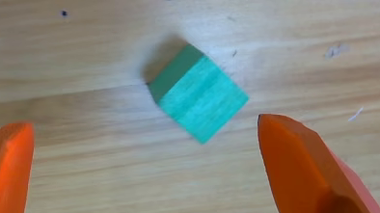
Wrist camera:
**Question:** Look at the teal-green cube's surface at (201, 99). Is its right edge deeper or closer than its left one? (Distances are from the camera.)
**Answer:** deeper

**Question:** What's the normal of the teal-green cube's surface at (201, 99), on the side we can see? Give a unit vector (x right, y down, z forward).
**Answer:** x=0.23, y=0.30, z=-0.93

